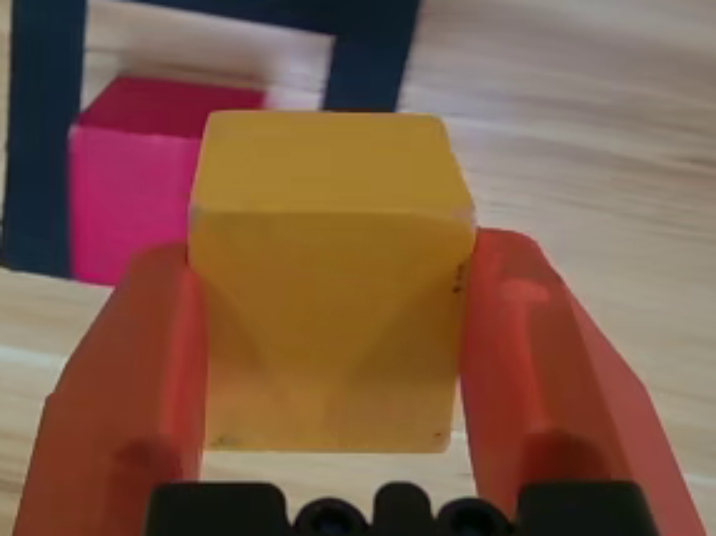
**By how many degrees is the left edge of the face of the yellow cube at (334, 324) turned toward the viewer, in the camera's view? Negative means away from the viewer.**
2

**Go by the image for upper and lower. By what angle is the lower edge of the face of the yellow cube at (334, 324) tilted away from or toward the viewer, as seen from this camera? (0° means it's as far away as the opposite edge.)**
33° away

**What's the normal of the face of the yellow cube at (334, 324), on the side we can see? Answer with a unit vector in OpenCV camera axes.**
[0.05, 0.49, -0.87]

